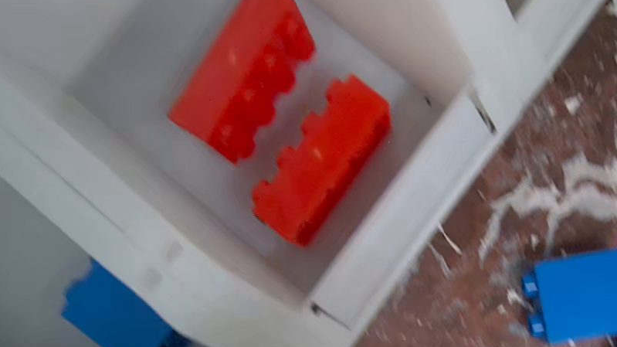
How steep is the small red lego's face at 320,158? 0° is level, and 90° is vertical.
0°

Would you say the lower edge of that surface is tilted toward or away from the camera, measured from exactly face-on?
Toward the camera

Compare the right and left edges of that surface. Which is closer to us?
The right edge

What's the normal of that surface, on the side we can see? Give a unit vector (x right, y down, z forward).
(-0.18, -0.20, -0.96)

